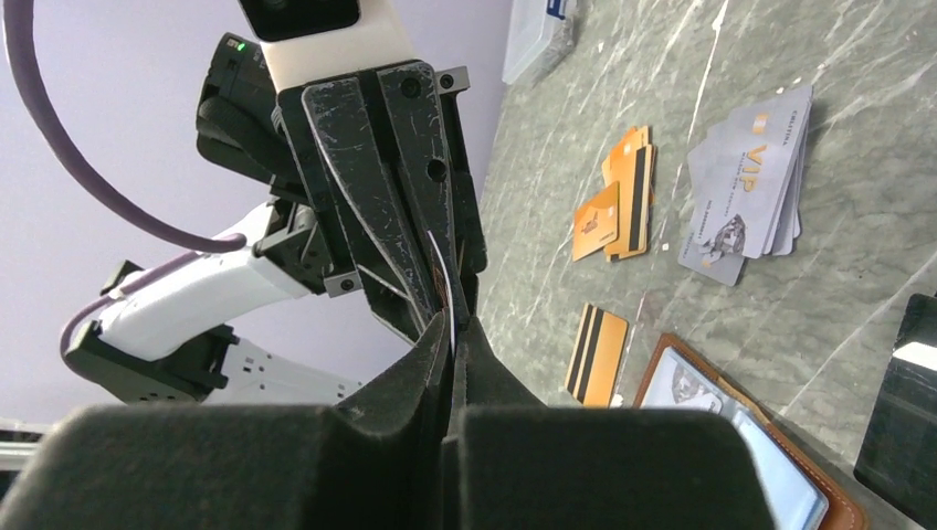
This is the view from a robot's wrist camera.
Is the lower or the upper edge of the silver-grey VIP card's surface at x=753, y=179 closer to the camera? The lower edge
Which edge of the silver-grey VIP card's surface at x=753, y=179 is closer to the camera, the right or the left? The right edge
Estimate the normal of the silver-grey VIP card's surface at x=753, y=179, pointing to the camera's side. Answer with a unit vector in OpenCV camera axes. [-0.95, -0.16, -0.27]
